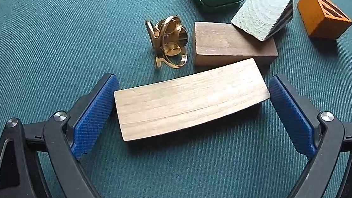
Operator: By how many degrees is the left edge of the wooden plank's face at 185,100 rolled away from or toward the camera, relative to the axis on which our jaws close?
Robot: toward the camera by 4°
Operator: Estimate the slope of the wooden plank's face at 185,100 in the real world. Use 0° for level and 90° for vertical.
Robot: 2°
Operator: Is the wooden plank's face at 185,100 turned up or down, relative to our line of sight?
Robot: up
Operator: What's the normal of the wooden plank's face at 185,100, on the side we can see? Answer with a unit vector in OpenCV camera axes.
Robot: x=0.00, y=-0.28, z=-0.96
